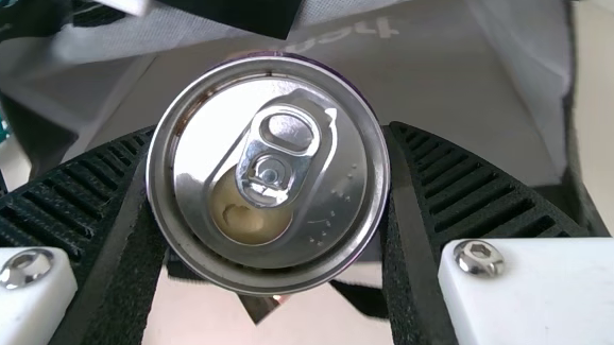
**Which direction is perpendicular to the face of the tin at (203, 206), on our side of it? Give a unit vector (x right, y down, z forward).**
x=0.01, y=0.12, z=-0.99

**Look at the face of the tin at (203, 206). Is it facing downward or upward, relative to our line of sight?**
Downward

